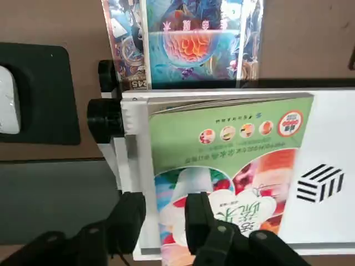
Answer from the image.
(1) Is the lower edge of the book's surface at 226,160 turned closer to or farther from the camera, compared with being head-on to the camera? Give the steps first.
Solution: Normal (right, down, forward): x=0.24, y=0.42, z=-0.88
Result: Farther.
